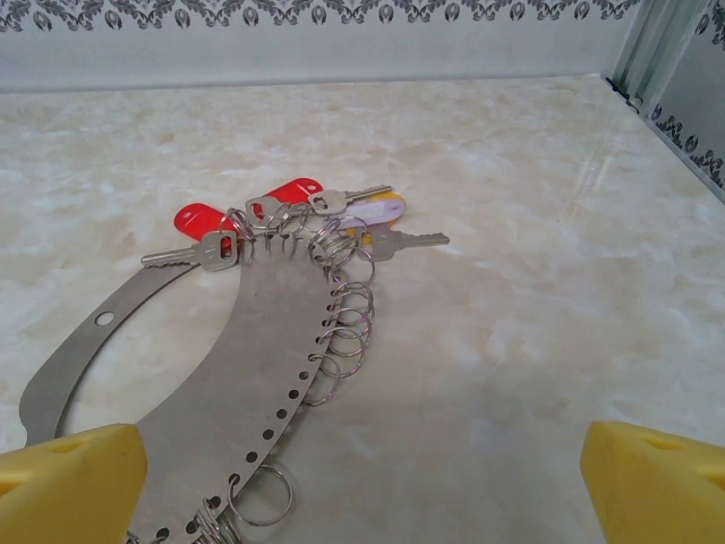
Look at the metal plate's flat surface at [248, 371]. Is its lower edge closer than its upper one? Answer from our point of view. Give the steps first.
Normal (right, down, forward): [-0.01, -0.69, -0.73]
Result: Yes.
